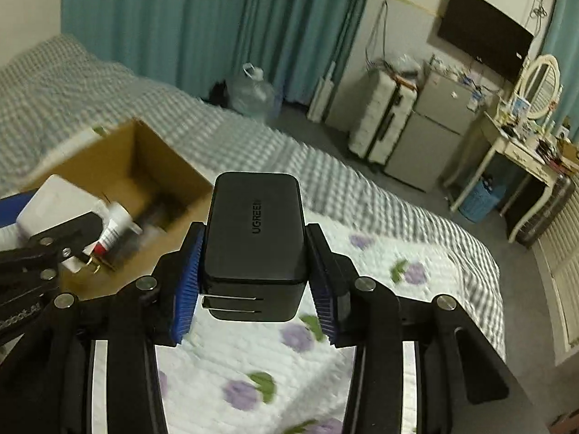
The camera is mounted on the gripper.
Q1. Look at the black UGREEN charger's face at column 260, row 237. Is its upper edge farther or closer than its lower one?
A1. Farther.

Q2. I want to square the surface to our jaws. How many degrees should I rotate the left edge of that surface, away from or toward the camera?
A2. Turn it 4° away from the camera.

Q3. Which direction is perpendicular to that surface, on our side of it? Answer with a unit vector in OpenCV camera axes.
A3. x=0.15, y=-0.68, z=-0.72

